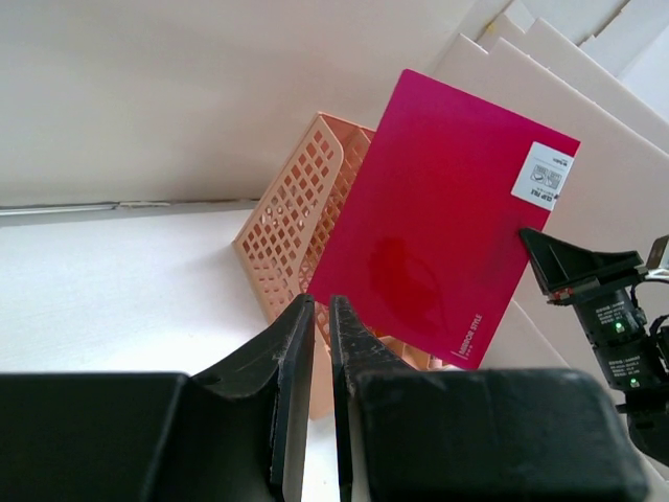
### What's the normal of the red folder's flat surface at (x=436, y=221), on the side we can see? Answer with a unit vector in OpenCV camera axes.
x=-0.15, y=0.05, z=-0.99

